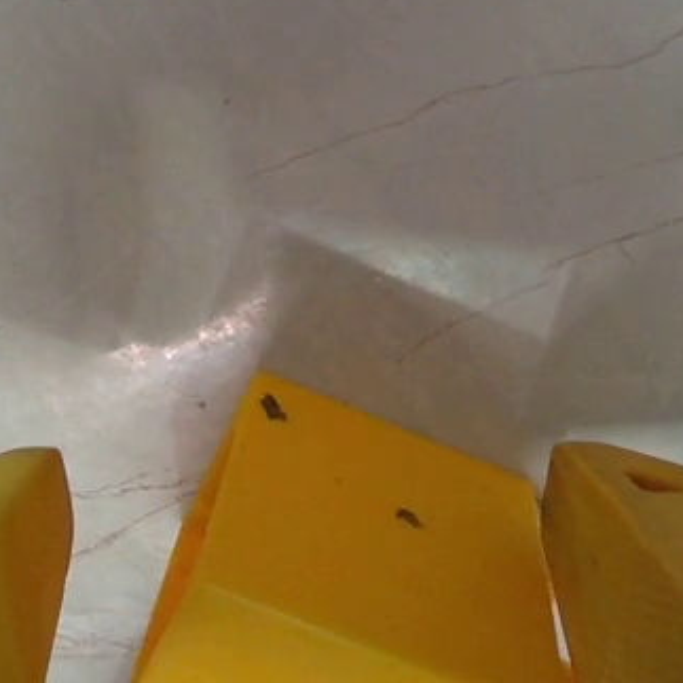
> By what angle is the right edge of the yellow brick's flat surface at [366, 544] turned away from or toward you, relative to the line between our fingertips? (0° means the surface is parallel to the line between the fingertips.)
away from me by 21 degrees
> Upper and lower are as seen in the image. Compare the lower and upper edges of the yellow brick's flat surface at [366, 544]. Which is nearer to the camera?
the lower edge
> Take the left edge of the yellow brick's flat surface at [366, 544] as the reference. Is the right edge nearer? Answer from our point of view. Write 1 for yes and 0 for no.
0
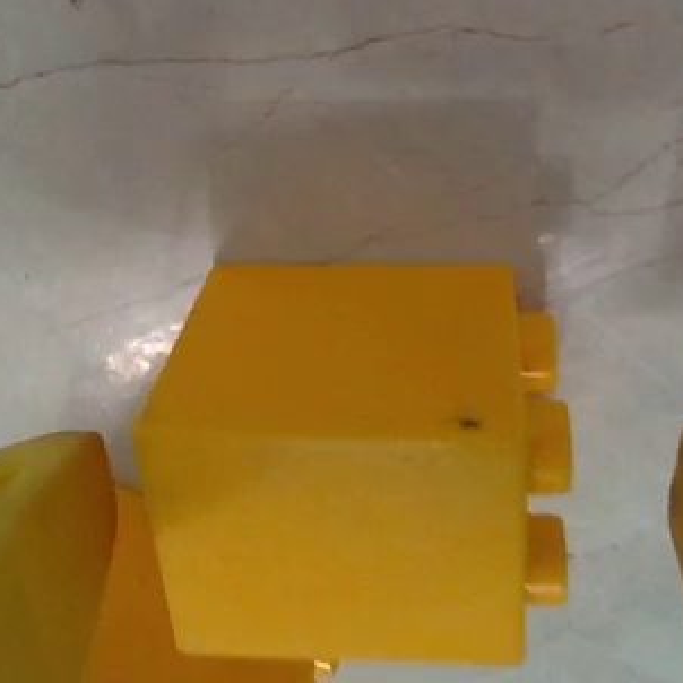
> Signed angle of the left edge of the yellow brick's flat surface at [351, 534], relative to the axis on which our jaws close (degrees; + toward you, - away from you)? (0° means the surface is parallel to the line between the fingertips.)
-6
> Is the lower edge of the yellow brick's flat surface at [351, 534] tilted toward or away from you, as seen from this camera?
away from me
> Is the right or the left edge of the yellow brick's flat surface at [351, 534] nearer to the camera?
the right edge
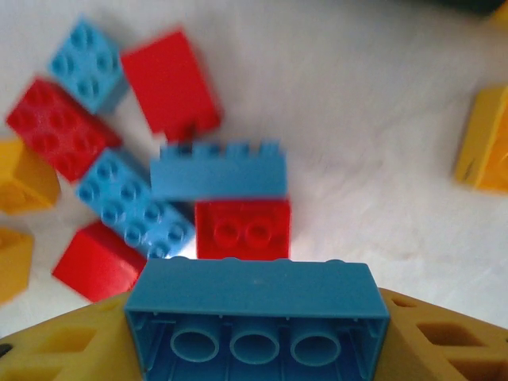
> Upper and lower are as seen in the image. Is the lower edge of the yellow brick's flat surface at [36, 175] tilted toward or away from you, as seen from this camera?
toward me
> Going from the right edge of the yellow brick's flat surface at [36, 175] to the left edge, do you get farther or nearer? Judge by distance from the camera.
nearer
